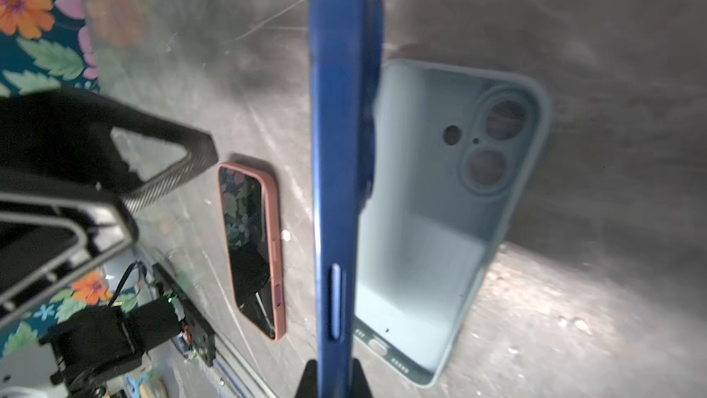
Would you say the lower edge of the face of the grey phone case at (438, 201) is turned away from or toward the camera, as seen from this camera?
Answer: away
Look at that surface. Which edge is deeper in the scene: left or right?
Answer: left
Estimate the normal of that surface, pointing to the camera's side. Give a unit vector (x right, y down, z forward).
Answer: [-0.59, 0.22, -0.78]
